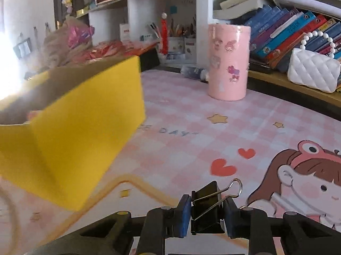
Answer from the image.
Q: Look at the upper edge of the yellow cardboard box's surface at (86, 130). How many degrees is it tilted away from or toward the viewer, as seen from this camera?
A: toward the viewer by 9 degrees
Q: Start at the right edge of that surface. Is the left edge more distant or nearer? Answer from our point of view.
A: nearer
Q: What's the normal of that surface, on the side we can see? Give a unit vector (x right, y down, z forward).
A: (0.93, 0.12, -0.33)
